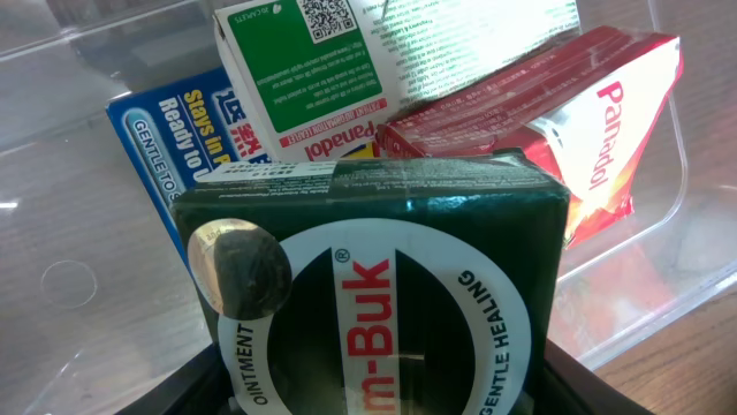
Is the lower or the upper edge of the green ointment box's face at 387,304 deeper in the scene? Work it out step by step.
Normal (right, down, forward): (0.00, 0.35, -0.94)
Result: Lower.
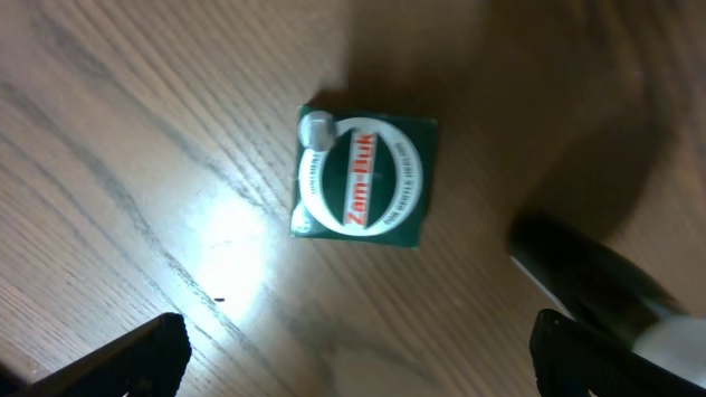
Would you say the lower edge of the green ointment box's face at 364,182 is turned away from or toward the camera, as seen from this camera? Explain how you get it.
Normal (right, down, forward): (0.00, 0.22, -0.98)
Result: Away.
